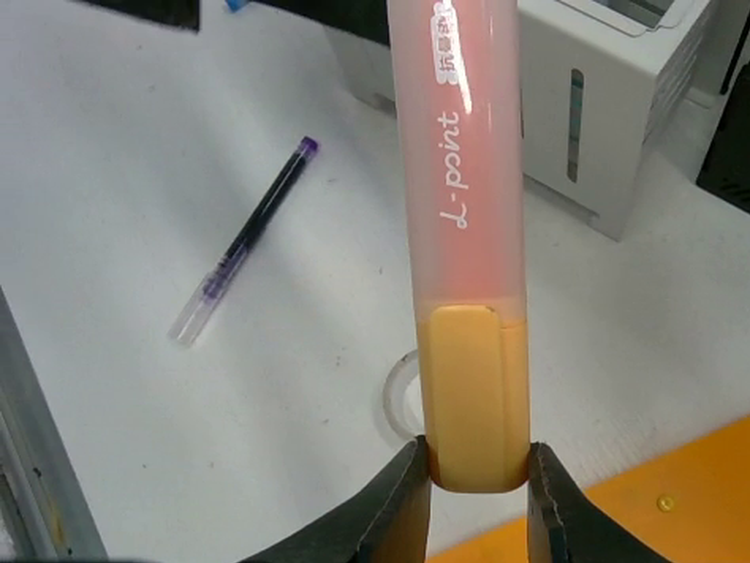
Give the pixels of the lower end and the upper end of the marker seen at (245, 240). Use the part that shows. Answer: (178, 342) and (312, 139)
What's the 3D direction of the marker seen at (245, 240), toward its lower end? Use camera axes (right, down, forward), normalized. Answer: (-0.52, 0.83, -0.19)
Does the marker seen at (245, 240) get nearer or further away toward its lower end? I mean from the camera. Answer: Nearer
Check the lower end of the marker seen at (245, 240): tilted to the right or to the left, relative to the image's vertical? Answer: To the left
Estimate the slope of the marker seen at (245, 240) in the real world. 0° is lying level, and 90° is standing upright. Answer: 0°
